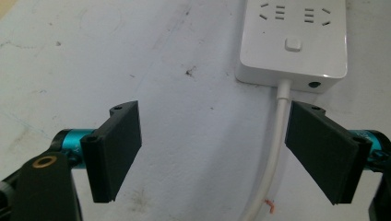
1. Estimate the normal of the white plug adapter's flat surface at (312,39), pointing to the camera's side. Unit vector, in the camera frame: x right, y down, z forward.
(-0.07, -0.31, -0.95)
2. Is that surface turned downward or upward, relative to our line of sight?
upward
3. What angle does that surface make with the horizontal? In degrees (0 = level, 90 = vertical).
0°
